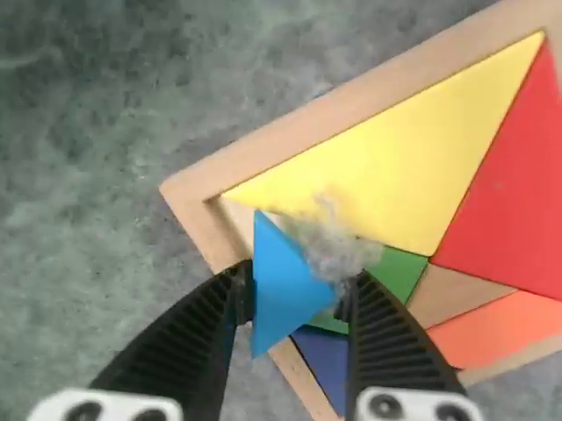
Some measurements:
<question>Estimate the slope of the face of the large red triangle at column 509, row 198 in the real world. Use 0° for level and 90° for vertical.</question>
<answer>3°.</answer>
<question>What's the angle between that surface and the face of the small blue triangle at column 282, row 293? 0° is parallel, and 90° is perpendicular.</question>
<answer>16°.</answer>
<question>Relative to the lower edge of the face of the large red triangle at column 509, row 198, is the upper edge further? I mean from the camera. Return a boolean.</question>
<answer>False</answer>
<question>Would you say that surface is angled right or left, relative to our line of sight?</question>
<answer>Right.</answer>
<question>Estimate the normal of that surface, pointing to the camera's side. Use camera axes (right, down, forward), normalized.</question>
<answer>x=0.13, y=0.36, z=-0.92</answer>
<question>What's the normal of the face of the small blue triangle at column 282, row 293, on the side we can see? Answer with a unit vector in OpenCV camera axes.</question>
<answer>x=-0.11, y=0.24, z=-0.96</answer>
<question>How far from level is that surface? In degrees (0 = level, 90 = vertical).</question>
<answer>14°.</answer>
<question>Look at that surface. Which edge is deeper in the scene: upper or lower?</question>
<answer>Lower.</answer>
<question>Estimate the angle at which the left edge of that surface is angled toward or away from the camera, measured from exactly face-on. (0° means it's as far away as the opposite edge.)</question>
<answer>7° away.</answer>
